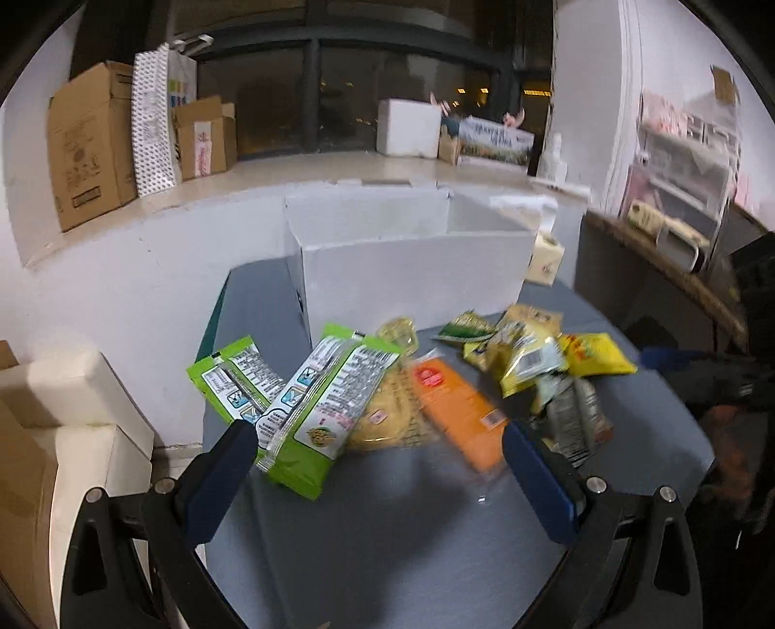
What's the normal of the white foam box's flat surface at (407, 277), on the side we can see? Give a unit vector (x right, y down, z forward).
[0.37, 0.58, -0.73]
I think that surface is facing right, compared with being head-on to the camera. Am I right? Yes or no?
Yes
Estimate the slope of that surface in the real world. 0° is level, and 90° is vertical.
89°
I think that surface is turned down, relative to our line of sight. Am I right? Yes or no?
Yes
